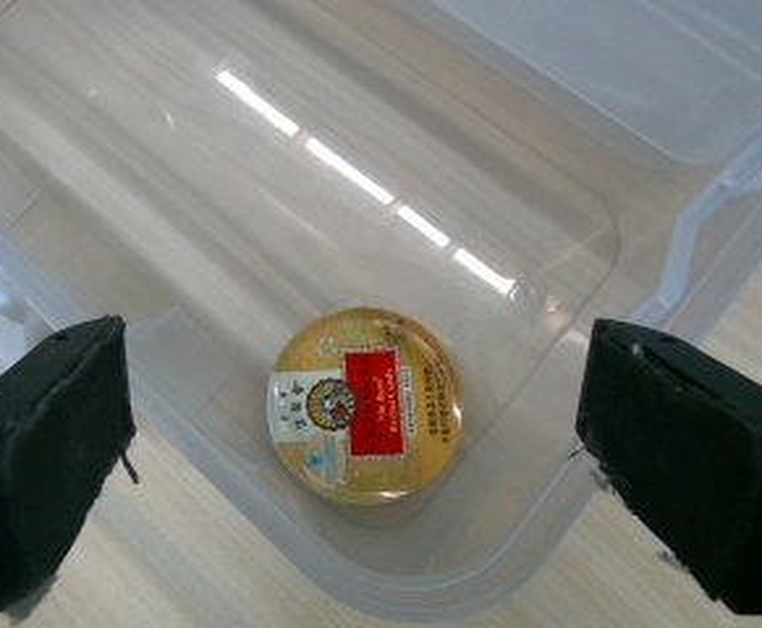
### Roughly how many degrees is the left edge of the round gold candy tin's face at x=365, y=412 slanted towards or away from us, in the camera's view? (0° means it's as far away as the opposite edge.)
towards by 5 deg

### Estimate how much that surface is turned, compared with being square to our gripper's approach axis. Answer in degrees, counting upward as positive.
32

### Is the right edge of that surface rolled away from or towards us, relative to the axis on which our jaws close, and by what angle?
towards by 1 deg

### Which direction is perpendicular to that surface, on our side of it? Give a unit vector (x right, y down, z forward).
[0.12, -0.25, -0.96]

